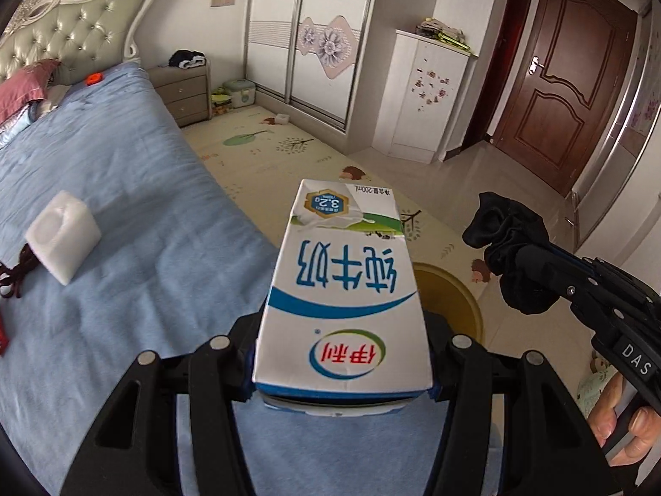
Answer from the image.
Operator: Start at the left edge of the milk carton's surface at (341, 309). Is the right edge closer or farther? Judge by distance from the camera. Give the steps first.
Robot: Normal (right, down, forward): [0.10, -0.74, -0.67]
Result: farther
